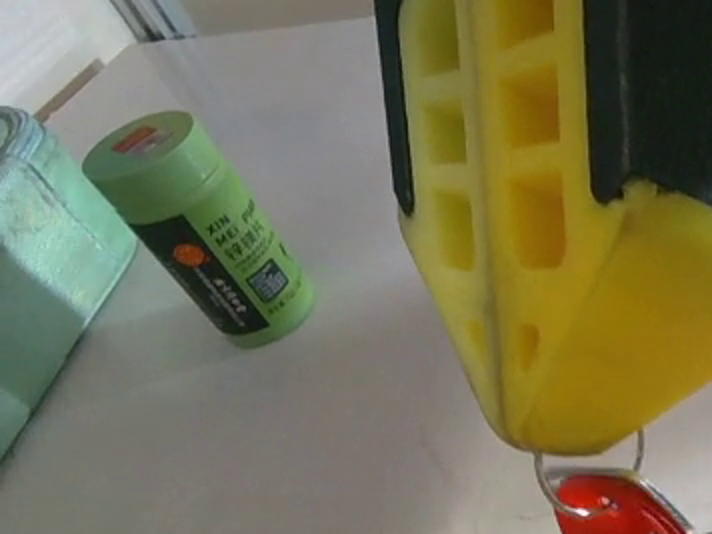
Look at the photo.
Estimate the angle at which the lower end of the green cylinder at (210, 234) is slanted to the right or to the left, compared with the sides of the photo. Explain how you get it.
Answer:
Ends: lower (285, 334); upper (128, 124)
Result: 37° to the right.
